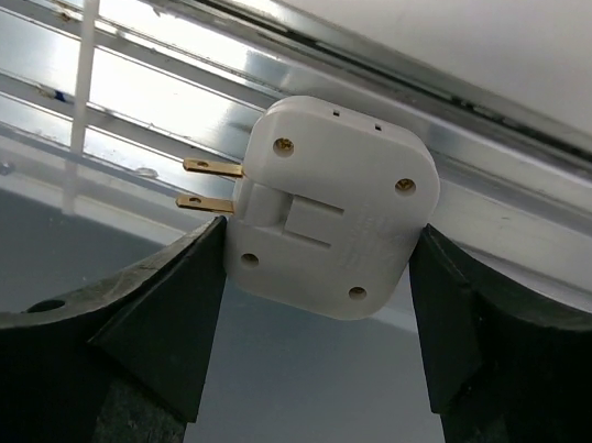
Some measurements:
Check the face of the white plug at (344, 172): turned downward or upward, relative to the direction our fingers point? up
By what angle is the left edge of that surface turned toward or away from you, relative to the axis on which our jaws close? away by 2°
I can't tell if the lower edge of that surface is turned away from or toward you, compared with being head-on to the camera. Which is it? away
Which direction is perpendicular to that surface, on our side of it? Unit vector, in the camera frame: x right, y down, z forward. [-0.12, 0.47, -0.87]
